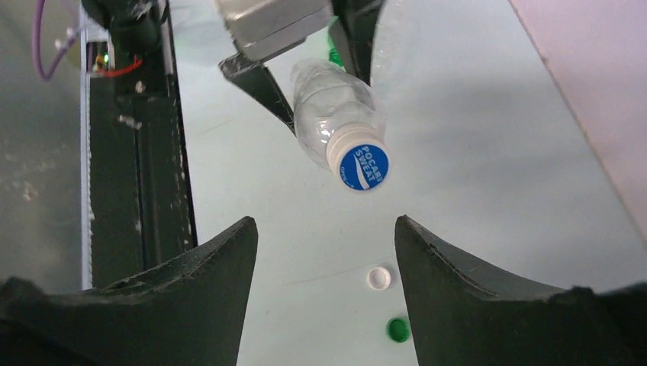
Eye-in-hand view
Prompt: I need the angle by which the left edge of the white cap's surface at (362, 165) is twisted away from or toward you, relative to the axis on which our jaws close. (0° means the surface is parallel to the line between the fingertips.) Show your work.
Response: Normal (right, down, forward): [0.09, 0.36, -0.93]
Line between the fingertips: [1.00, -0.01, -0.02]
Result: toward by 6°

